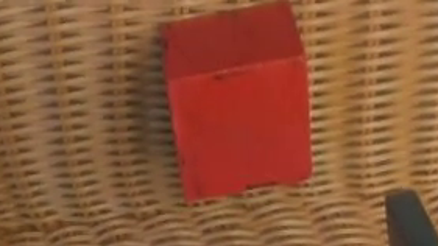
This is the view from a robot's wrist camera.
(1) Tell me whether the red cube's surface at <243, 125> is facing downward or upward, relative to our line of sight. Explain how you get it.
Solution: Normal (right, down, forward): (0.09, 0.45, -0.89)
Result: downward
